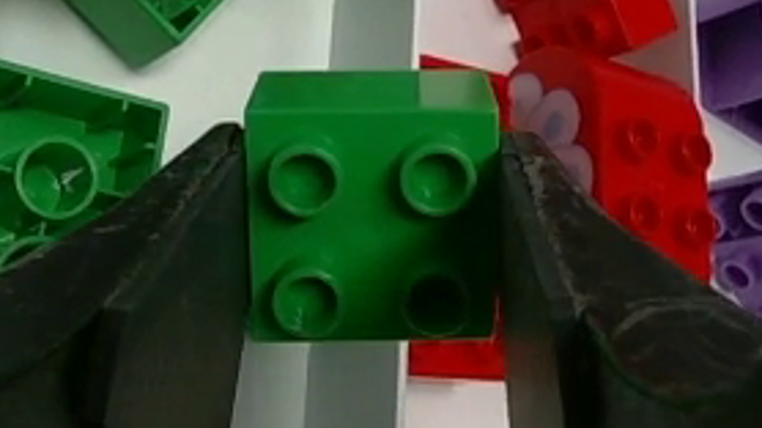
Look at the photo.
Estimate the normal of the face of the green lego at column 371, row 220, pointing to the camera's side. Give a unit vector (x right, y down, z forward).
(-0.04, 0.34, -0.94)

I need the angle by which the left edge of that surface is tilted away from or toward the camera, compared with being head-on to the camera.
3 degrees away from the camera

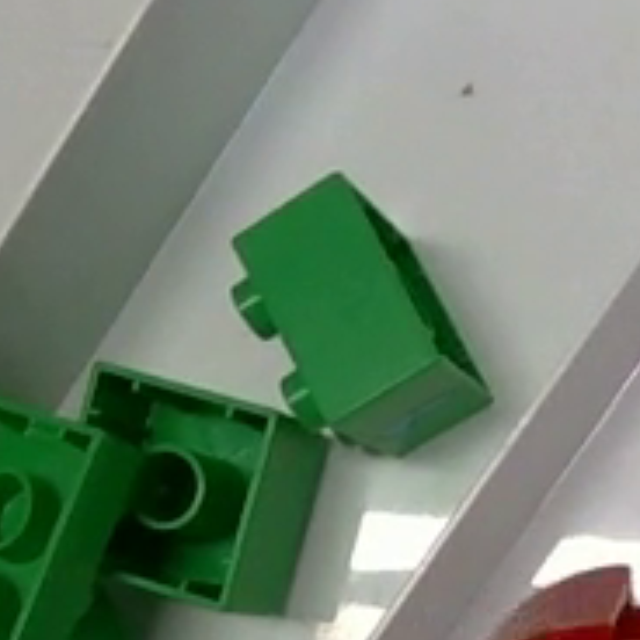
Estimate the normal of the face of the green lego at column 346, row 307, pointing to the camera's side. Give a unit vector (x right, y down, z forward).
(-0.34, -0.24, -0.91)

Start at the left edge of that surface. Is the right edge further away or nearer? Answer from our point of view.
nearer

